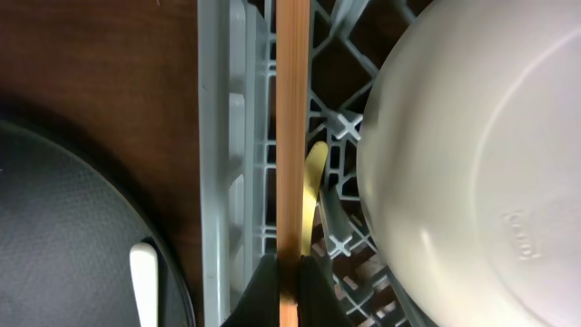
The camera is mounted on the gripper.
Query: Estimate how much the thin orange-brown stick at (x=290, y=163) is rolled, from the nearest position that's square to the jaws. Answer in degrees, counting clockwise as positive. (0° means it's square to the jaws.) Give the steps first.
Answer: Ends: upper (x=292, y=0); lower (x=288, y=326)
Axis, lower to upper (right, down, forward): x=0.01, y=-0.97, z=-0.25
Fingers: x=0.00, y=-0.42, z=0.91
Result: 0
